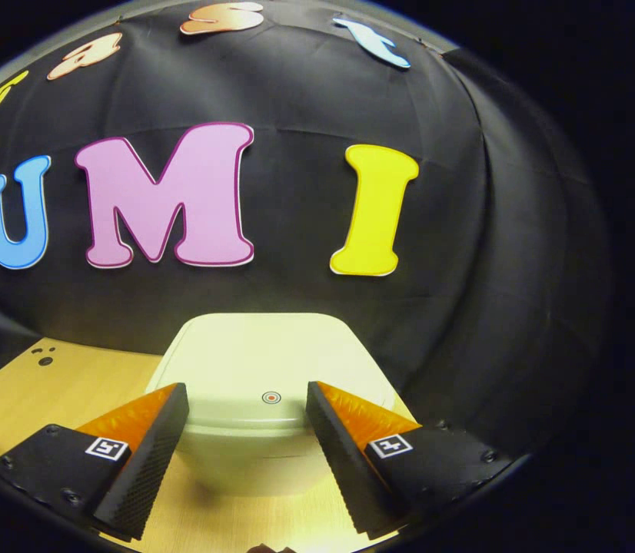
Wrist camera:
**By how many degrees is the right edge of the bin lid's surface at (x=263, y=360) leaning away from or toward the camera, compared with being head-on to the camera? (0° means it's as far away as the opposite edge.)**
3° away

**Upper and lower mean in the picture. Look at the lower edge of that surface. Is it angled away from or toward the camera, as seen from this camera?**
toward

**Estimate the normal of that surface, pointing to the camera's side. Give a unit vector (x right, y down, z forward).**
(0.08, -0.97, -0.25)

